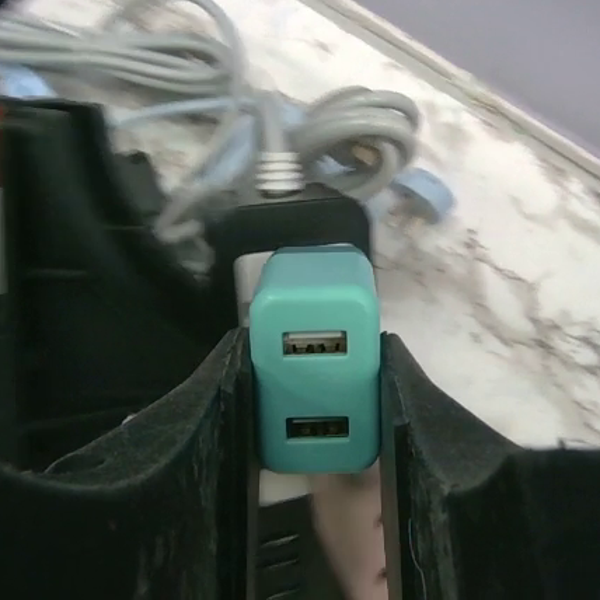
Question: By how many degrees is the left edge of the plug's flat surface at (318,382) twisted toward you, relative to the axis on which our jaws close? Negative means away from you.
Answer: 5

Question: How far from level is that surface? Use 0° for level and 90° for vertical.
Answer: 24°

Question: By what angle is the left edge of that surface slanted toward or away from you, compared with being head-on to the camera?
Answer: 2° toward

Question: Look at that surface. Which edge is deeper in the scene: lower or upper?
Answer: Lower

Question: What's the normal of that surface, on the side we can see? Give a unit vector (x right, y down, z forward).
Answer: x=0.01, y=0.16, z=-0.99

